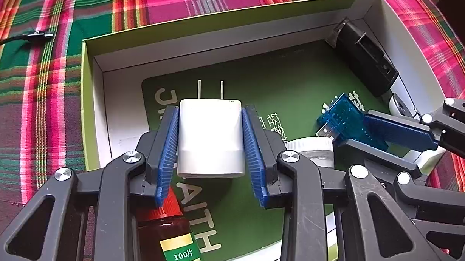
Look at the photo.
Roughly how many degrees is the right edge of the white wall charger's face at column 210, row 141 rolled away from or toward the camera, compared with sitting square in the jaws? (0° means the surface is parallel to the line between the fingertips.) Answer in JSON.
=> {"direction": "away", "degrees": 3}
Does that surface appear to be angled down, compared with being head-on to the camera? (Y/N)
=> N
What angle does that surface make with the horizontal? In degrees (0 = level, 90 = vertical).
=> 1 degree.
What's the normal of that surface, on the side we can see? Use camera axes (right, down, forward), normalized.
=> x=0.16, y=-0.30, z=-0.94
